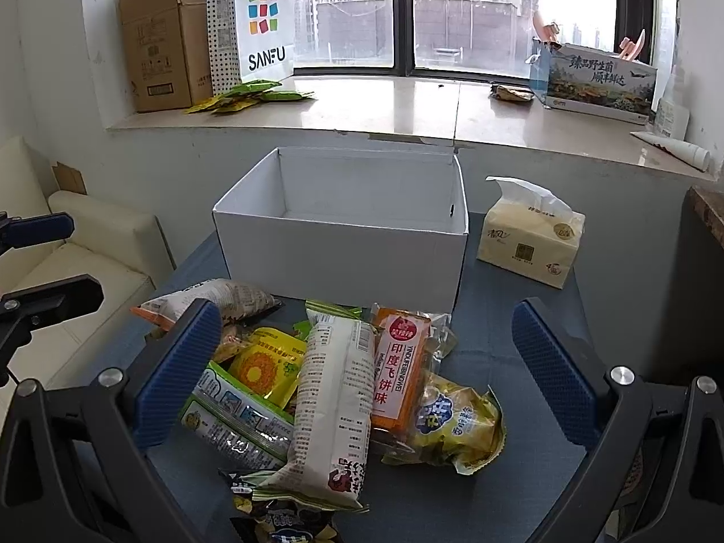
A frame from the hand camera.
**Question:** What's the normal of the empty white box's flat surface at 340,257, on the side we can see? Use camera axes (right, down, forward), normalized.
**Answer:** [-0.18, 0.65, -0.74]

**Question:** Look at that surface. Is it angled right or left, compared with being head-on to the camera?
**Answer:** Left

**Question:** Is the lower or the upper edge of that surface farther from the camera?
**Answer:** Lower

